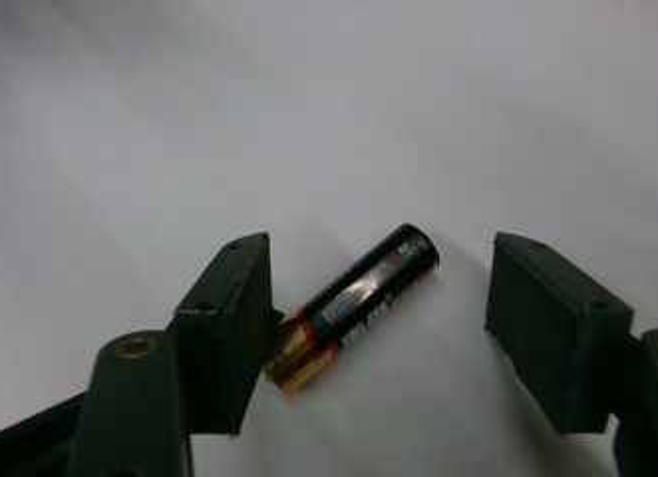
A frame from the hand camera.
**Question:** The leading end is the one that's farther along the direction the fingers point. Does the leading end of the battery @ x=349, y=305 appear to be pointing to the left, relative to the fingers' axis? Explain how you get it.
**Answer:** Ends: right x=427, y=236; left x=268, y=377
Axis, left to right (right, down, forward): (0.76, -0.64, 0.14)
Fingers: (0.03, -0.31, 0.95)
Result: no

